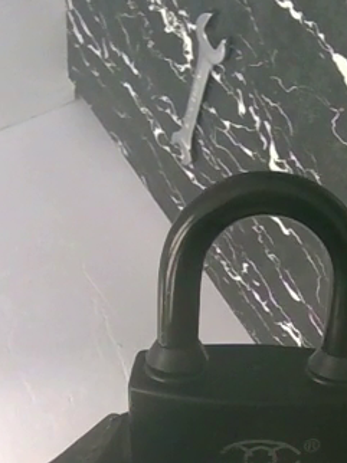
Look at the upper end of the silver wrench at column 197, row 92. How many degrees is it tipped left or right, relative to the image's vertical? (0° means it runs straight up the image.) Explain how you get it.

Ends: upper column 218, row 16; lower column 177, row 162
Result: right by 16 degrees

